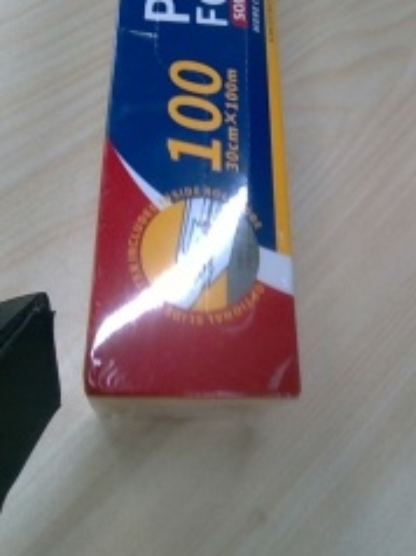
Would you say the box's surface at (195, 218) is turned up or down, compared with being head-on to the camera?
up

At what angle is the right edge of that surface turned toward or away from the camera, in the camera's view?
5° away

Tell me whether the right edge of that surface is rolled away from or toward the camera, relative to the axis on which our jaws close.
away

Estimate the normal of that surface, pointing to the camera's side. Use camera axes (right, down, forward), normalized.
[0.10, -0.31, -0.94]

